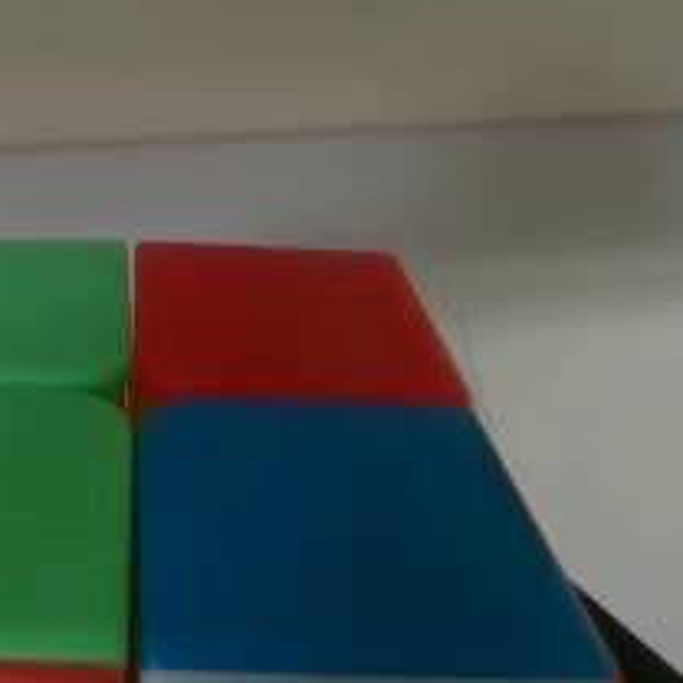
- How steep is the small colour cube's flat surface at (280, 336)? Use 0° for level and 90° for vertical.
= 23°
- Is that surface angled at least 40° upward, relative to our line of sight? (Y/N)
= Y
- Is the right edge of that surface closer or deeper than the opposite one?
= Deeper
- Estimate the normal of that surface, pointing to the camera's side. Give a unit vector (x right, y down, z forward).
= (0.12, -0.82, -0.55)
